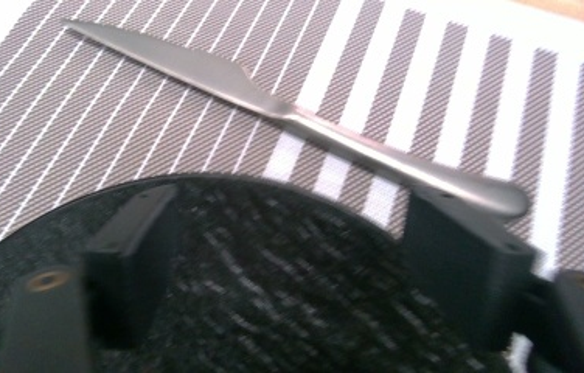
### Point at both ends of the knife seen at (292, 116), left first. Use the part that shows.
(66, 12) and (520, 221)

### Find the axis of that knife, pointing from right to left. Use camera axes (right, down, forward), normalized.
x=-0.89, y=-0.45, z=0.07

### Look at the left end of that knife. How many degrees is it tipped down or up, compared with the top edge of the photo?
25° up

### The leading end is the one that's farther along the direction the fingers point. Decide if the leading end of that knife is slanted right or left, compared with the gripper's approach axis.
left

